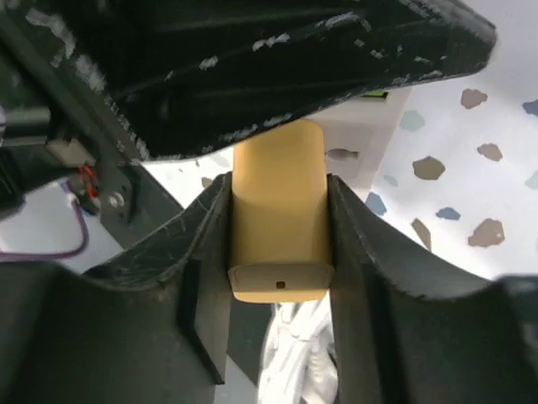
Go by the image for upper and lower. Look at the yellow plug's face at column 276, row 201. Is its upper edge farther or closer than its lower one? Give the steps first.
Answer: Normal (right, down, forward): (-0.03, -0.30, -0.95)
Result: Farther.
